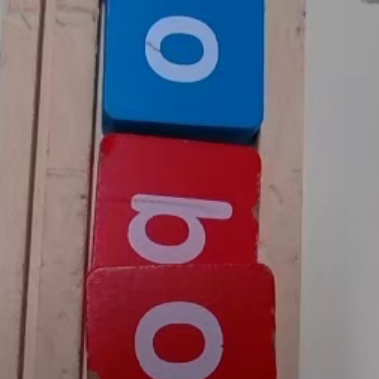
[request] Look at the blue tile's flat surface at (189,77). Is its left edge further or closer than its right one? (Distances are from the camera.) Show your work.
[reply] Normal (right, down, forward): [0.14, -0.33, -0.93]
Result: Closer
